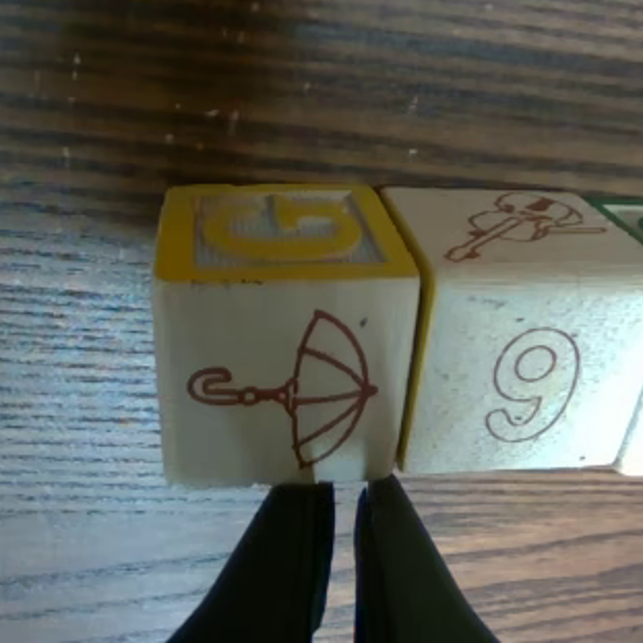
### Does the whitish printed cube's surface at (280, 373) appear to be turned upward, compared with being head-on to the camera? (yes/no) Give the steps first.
Normal (right, down, forward): x=0.10, y=0.49, z=-0.87
Result: No

